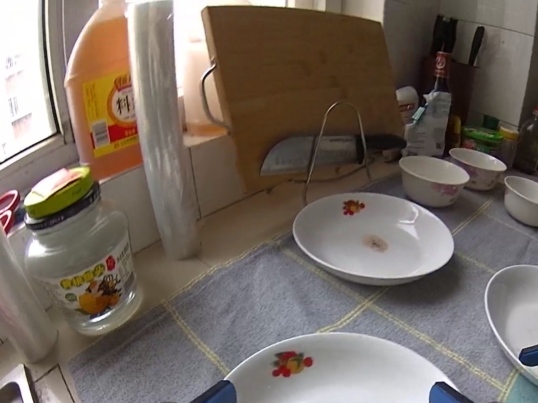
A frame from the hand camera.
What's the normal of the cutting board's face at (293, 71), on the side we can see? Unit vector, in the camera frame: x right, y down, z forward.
[0.59, 0.00, -0.81]

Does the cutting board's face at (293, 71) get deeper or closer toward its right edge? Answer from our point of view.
deeper

